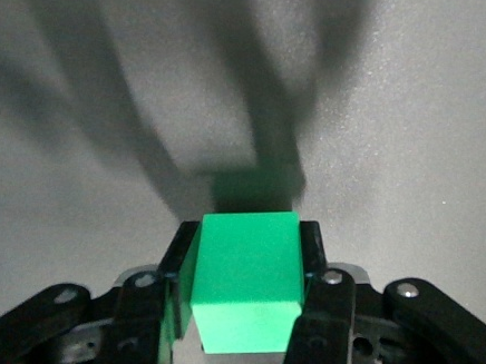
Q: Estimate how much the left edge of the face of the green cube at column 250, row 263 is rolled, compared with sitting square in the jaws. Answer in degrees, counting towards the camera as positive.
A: 2
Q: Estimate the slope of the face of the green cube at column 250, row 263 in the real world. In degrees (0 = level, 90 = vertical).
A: 88 degrees
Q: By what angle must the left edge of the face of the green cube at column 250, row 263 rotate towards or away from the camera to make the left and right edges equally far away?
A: turn it towards the camera by 2 degrees
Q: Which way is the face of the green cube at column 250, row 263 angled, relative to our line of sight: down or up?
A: up
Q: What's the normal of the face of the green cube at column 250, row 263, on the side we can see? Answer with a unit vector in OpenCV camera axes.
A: [-0.04, -0.63, -0.77]
